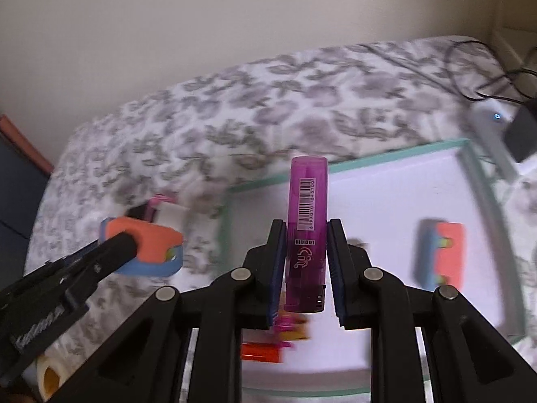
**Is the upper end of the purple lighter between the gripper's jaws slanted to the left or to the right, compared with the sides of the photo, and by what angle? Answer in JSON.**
{"direction": "right", "degrees": 2}

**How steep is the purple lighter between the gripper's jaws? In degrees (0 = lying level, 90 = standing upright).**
14°

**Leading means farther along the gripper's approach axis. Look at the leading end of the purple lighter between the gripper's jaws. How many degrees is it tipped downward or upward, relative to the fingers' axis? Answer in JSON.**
{"direction": "up", "degrees": 57}

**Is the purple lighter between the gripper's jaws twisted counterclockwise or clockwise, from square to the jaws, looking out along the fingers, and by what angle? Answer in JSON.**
{"direction": "CW", "degrees": 2}

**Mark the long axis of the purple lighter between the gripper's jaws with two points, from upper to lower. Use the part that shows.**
(310, 156) and (305, 313)

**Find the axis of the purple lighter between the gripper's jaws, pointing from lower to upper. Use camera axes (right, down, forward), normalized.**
(0.07, -0.99, 0.15)

